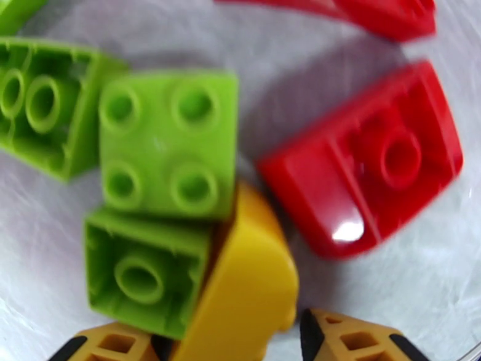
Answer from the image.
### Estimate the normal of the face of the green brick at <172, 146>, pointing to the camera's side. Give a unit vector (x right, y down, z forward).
x=0.06, y=0.24, z=-0.97

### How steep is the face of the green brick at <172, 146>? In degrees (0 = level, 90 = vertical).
3°.

